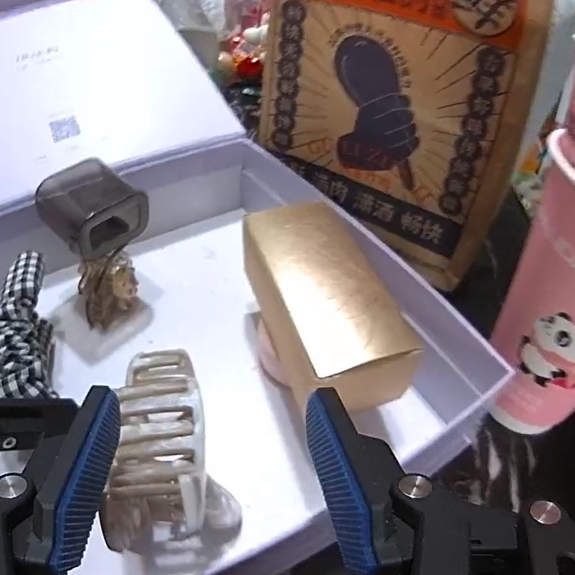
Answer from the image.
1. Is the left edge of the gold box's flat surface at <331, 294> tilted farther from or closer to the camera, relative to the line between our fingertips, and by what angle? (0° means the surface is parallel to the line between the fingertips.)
farther by 7 degrees
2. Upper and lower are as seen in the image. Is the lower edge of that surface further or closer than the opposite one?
closer
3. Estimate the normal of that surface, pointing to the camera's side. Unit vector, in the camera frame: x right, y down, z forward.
x=0.00, y=-0.70, z=-0.72
